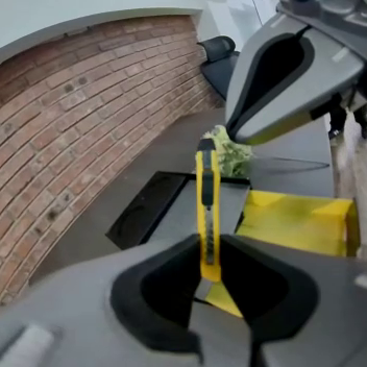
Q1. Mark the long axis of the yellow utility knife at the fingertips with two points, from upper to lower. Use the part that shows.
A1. x=206, y=138 and x=211, y=281

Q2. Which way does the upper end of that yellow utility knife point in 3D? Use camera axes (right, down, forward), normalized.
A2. [-0.03, -1.00, -0.05]

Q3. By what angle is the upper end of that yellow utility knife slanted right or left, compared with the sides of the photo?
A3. Left by 2 degrees

